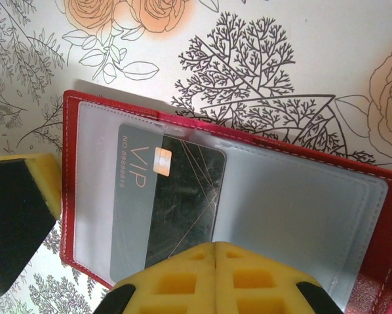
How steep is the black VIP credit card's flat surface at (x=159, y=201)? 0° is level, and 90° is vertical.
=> 0°
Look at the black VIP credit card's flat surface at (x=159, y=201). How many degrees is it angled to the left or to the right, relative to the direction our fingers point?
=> 27° to the left
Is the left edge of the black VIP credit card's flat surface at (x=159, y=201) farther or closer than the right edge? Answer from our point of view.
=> Farther
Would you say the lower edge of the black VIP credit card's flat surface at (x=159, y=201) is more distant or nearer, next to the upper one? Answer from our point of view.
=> More distant
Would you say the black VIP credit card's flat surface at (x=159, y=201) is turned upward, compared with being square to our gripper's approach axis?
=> Yes
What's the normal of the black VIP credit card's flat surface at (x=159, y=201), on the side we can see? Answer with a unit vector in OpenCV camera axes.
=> x=-0.48, y=0.17, z=-0.86
